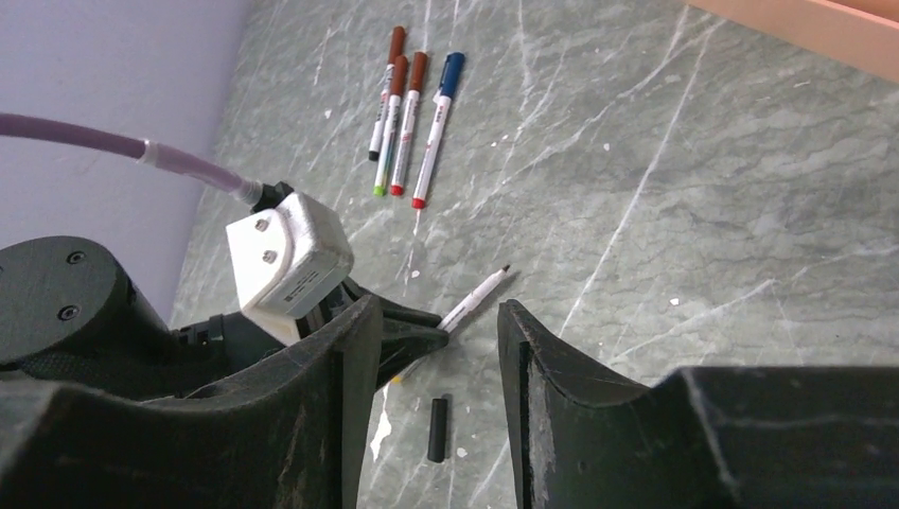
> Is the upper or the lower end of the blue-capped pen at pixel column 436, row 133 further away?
The upper end
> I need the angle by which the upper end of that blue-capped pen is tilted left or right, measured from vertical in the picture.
14° right
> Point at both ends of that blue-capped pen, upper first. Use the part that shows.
column 456, row 52 and column 416, row 208
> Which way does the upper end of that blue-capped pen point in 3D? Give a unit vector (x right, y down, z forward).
x=0.24, y=-0.97, z=0.08
